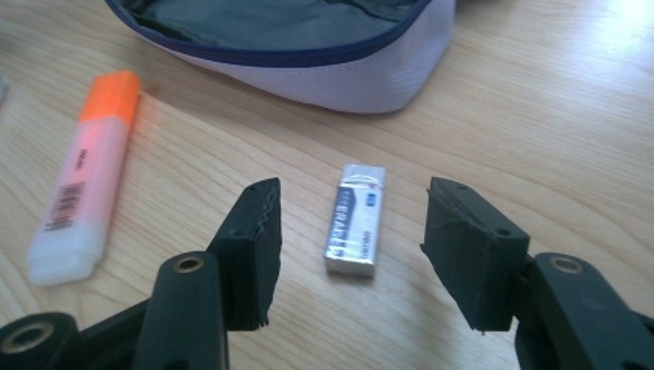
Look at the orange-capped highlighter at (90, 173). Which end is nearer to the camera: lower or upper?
lower
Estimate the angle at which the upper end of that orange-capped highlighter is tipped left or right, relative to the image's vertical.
right by 16 deg
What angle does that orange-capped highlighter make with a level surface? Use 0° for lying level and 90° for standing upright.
1 deg
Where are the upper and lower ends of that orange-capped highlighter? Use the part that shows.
(120, 68) and (59, 285)
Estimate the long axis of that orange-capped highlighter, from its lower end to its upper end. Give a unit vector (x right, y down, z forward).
(-0.20, -0.79, 0.58)
